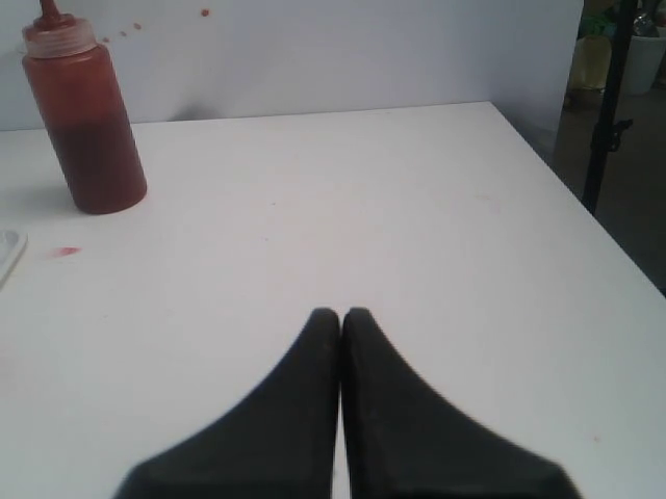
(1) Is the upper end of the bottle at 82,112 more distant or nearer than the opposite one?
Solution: nearer
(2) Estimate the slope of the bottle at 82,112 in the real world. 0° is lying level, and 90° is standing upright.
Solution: 89°
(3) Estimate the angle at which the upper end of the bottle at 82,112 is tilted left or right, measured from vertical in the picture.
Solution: 19° left
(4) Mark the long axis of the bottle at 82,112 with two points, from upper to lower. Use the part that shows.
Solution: 44,0 and 116,211
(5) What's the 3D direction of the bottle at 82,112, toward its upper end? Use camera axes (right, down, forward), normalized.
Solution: (-0.05, -0.81, -0.59)
